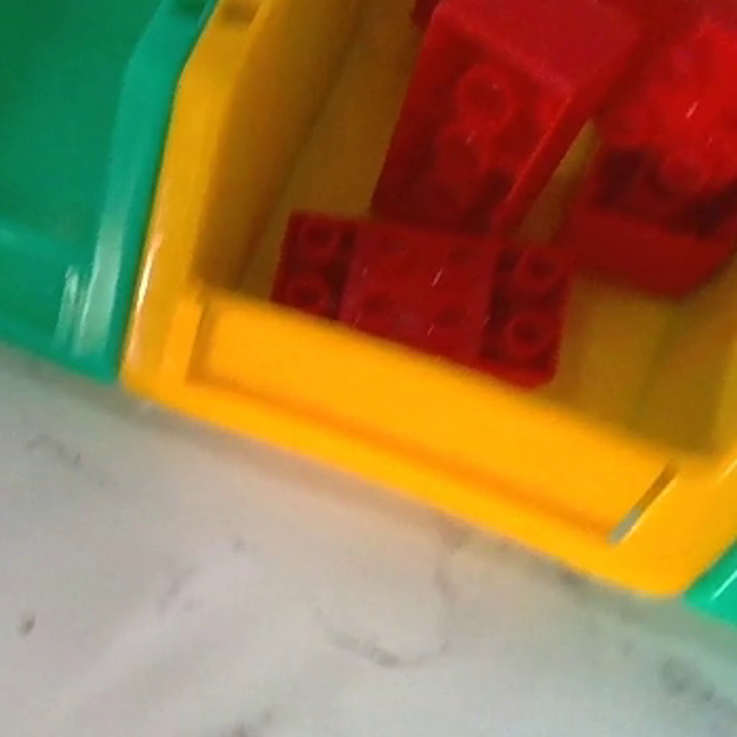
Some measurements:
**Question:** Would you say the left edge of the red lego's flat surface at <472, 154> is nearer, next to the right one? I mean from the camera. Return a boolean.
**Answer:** False

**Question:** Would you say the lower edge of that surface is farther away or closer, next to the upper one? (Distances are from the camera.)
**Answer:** Farther away

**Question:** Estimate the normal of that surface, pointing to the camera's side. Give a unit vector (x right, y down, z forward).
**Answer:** x=-0.50, y=0.69, z=-0.52

